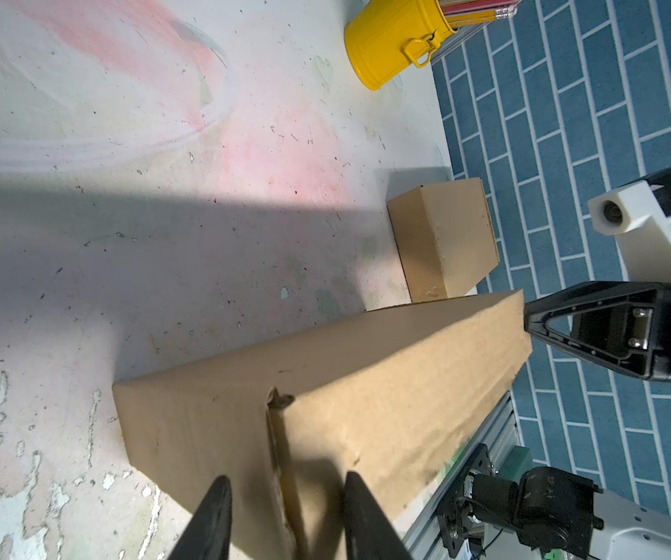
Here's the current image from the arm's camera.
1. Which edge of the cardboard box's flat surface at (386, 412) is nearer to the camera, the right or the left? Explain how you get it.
Normal (right, down, forward): (0.76, -0.15, -0.63)
Result: left
